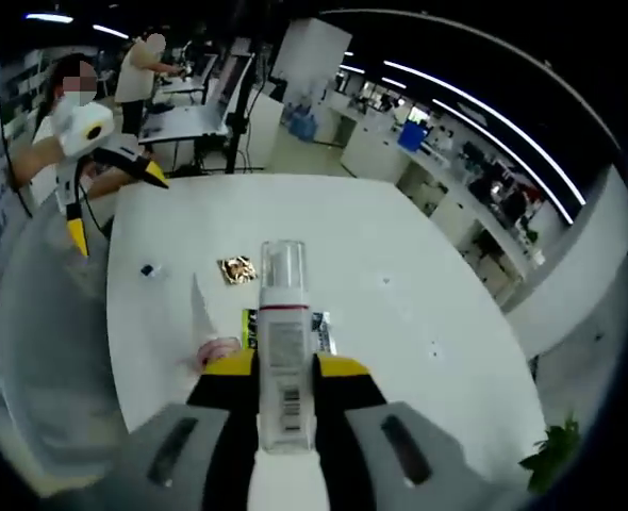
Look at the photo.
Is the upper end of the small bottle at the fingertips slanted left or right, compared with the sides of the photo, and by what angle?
Left by 2 degrees.

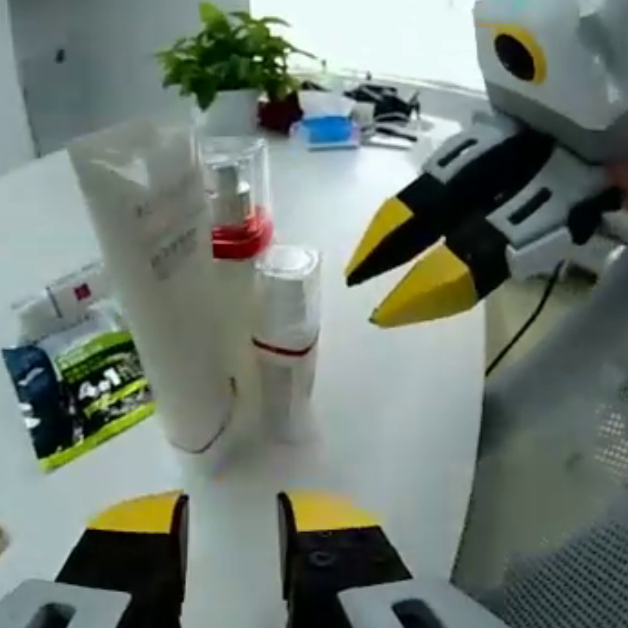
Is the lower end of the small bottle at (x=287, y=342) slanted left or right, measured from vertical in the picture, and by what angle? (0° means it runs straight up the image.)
Left by 1 degree.

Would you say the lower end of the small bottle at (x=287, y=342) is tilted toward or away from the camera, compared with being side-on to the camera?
Away from the camera.

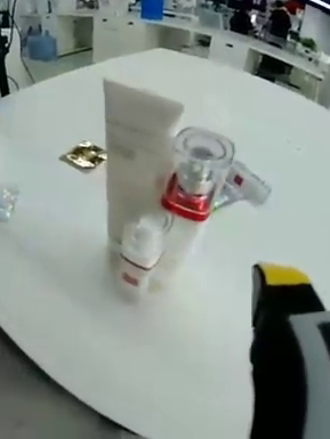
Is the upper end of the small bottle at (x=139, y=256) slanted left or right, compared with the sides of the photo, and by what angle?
Right by 13 degrees.

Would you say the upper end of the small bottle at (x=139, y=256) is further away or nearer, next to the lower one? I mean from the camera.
Nearer.

